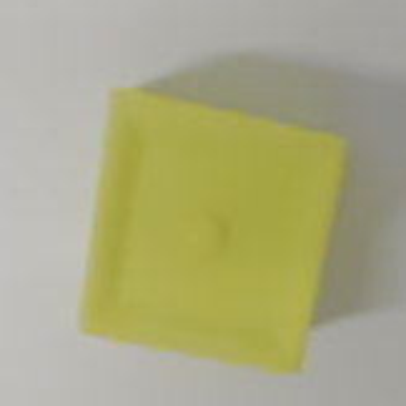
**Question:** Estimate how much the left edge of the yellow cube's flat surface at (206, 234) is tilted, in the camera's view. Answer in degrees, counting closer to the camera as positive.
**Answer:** 2

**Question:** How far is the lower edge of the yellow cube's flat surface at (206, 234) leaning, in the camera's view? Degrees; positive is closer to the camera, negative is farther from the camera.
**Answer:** -7

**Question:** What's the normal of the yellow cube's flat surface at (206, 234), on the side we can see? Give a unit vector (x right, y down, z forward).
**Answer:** (0.04, 0.11, -0.99)

